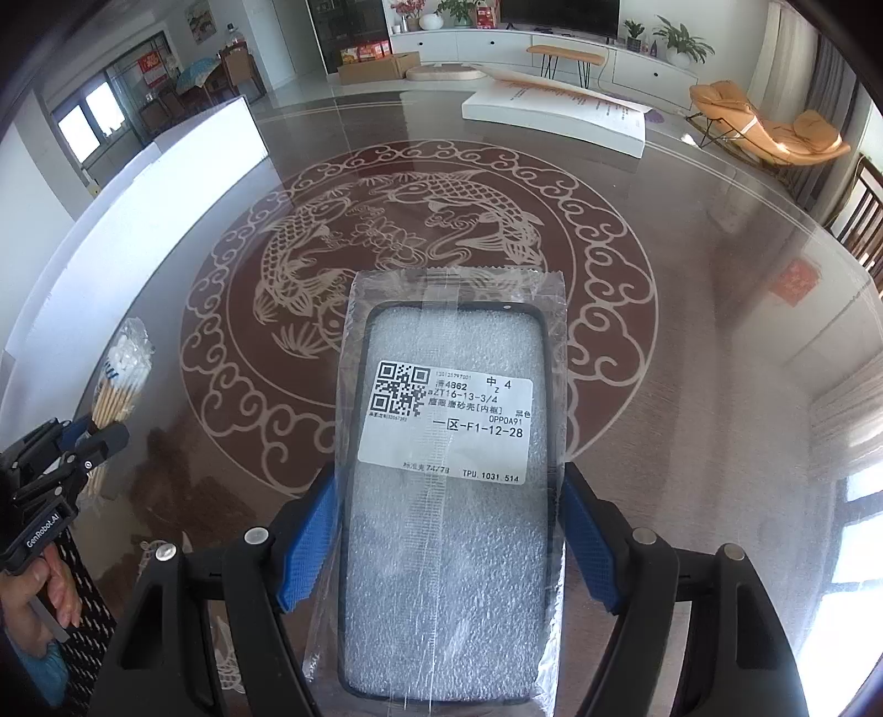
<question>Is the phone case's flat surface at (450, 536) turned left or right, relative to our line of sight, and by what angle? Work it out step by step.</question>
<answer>Normal (right, down, forward): [-0.06, -0.42, -0.91]
Result: 2° left</answer>
